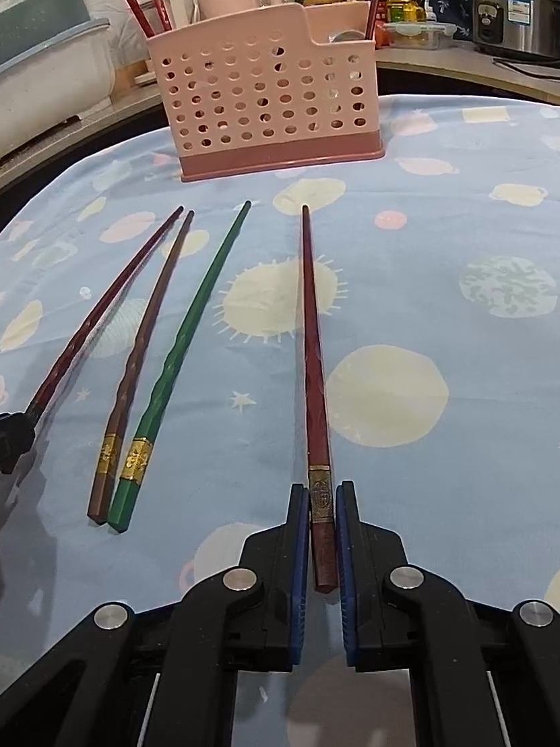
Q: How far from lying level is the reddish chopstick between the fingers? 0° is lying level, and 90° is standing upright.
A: 7 degrees
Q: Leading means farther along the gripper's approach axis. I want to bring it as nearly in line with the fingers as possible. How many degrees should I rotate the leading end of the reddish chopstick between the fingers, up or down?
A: Turn it 32 degrees down
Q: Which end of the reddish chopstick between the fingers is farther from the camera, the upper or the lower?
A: The upper end
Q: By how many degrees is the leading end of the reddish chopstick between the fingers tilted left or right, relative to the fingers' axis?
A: 4 degrees left
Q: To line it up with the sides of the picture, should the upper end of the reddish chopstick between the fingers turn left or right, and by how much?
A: Turn it 3 degrees right
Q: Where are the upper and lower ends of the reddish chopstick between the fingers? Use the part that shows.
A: [304, 205] and [327, 592]
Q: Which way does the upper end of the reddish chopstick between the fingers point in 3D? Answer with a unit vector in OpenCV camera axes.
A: x=0.02, y=-0.69, z=0.72
